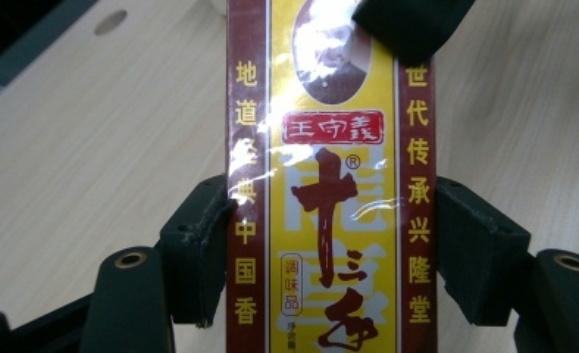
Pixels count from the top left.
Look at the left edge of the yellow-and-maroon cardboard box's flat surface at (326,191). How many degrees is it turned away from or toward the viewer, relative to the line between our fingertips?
1° away.
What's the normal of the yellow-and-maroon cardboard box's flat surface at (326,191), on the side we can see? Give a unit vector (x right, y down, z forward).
x=-0.06, y=-0.08, z=-1.00
